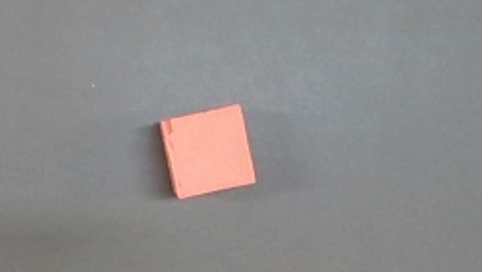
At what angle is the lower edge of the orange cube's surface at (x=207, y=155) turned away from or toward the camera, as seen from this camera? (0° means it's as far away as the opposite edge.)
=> away from the camera by 1°
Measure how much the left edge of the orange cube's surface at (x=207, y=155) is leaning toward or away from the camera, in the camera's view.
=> toward the camera by 5°
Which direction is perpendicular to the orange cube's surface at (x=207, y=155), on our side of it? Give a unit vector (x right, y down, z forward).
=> (0.12, -0.01, -0.99)
